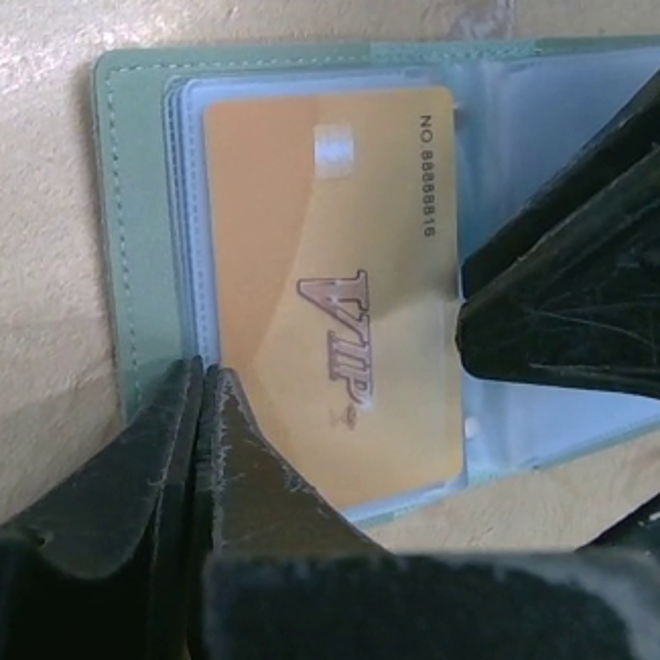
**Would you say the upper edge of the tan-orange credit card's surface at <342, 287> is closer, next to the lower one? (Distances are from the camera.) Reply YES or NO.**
YES

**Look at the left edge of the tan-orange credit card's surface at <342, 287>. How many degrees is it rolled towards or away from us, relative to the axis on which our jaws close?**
22 deg towards us.

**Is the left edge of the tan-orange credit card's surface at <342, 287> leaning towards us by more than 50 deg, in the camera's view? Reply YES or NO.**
NO

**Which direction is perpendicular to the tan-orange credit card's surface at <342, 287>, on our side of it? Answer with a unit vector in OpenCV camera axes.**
x=0.48, y=0.18, z=-0.86

